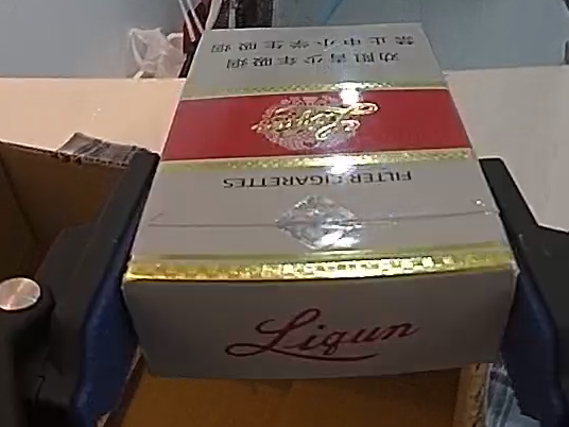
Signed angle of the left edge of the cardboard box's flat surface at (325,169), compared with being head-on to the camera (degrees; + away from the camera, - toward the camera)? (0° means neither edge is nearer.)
2

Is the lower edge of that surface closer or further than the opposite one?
closer

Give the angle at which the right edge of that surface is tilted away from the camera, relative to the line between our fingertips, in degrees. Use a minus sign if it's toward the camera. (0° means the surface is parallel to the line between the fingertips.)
-2

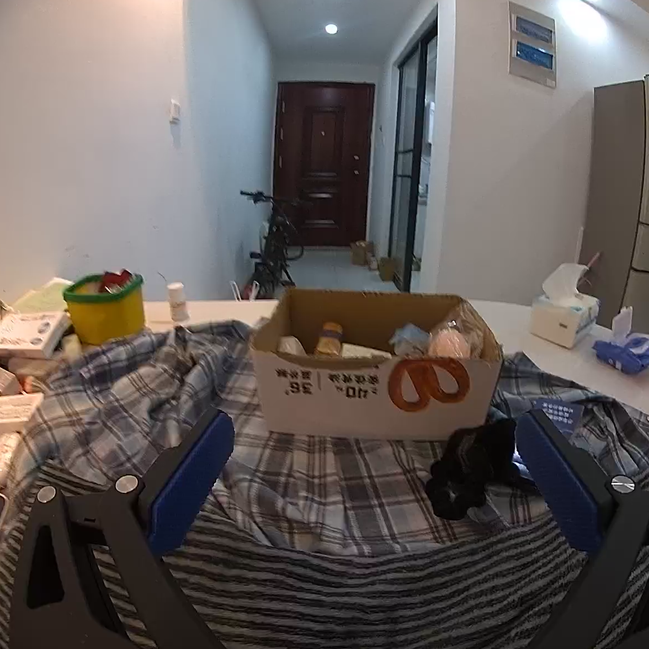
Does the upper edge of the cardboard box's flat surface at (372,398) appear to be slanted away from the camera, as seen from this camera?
no

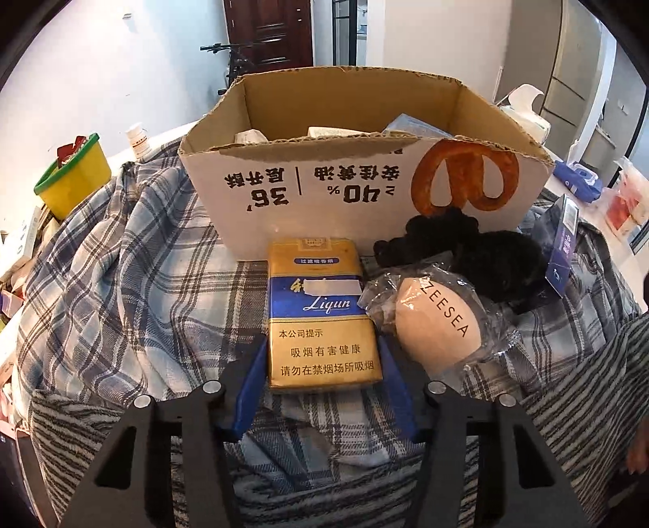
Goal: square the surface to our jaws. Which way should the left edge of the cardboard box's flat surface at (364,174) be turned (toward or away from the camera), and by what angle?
turn it away from the camera by 1°

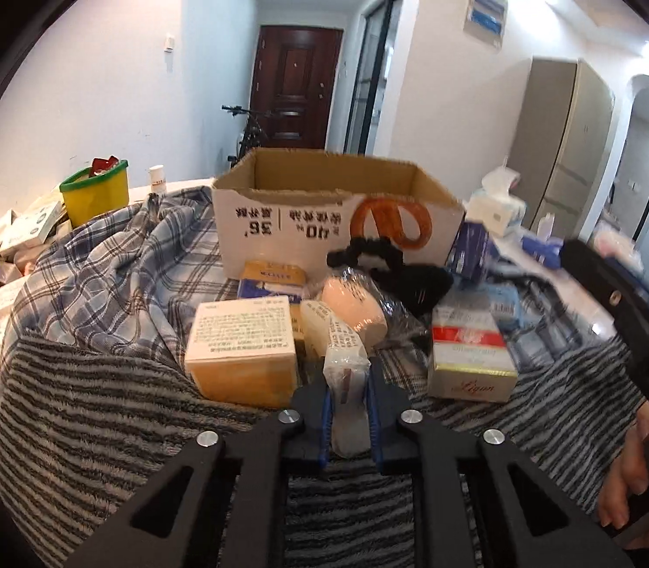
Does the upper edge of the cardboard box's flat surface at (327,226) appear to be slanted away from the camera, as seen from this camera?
no

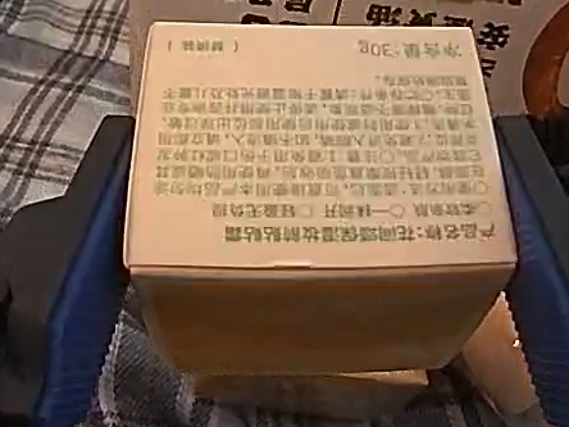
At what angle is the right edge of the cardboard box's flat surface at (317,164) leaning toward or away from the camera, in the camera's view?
away from the camera by 3°

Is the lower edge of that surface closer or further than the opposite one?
closer

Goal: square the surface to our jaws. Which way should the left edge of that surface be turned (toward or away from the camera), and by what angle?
turn it away from the camera by 2°

